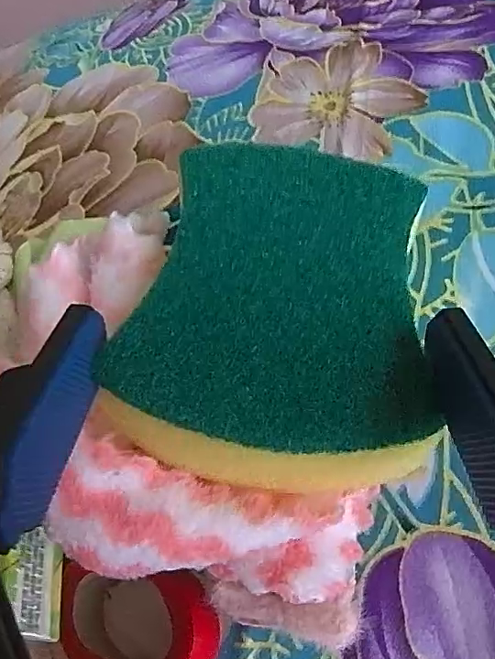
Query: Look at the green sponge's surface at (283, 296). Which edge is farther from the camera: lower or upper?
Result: Upper
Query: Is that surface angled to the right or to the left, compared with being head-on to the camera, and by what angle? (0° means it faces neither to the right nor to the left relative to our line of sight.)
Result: 5 degrees right
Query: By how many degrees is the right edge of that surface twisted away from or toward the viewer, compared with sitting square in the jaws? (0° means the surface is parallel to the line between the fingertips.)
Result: 2 degrees away
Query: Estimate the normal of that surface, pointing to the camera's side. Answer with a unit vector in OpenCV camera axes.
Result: [0.02, -0.59, -0.80]
